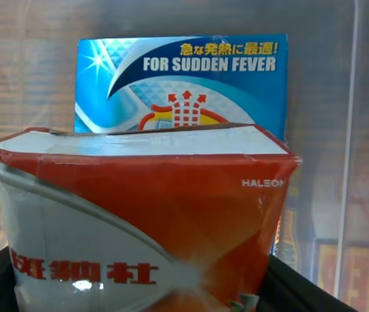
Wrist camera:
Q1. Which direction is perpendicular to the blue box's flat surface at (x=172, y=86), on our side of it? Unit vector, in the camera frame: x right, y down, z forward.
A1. (0.06, 0.03, -1.00)

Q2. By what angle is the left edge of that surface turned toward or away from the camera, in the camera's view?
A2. toward by 1 deg

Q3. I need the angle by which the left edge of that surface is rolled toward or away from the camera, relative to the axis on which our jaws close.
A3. away by 6 deg

